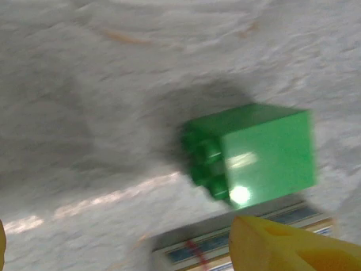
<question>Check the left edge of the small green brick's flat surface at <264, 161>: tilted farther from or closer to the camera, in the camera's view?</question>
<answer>Closer.</answer>
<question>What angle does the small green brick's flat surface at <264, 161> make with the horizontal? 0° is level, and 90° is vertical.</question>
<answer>1°.</answer>
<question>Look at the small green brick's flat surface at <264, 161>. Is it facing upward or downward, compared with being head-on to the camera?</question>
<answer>Down.</answer>
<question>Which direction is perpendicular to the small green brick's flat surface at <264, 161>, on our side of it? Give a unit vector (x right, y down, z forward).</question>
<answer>(0.39, 0.19, -0.90)</answer>
